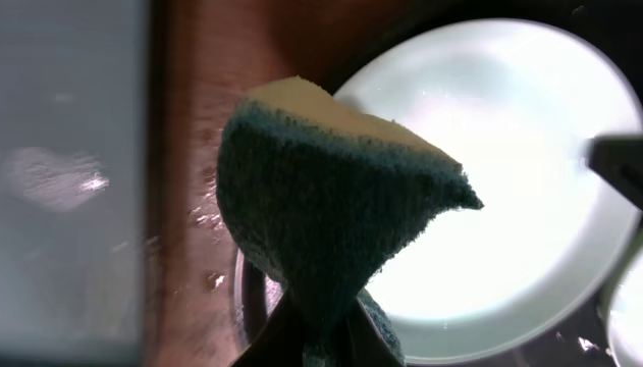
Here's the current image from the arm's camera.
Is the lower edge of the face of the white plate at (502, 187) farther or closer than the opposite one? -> farther
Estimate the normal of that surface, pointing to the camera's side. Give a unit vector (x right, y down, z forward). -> (0.06, 0.32, -0.95)
